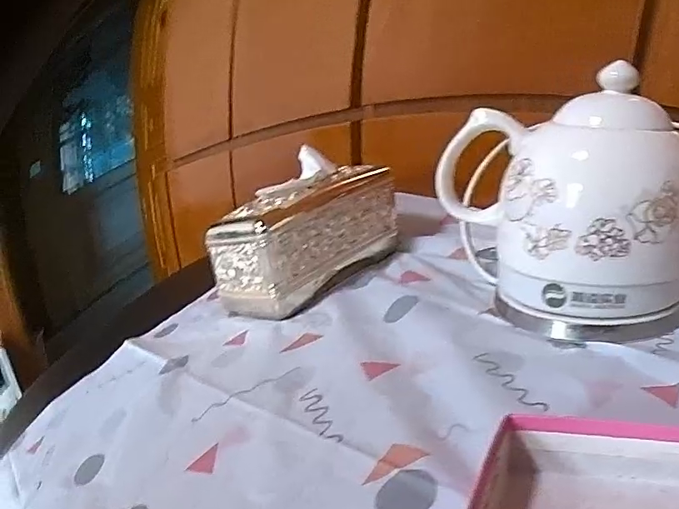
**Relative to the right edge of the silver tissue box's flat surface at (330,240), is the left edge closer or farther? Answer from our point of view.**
Closer.

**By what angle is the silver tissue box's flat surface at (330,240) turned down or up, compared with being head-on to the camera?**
Down by 5°.

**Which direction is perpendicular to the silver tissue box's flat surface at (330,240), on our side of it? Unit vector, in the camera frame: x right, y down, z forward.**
[0.65, 0.09, -0.75]

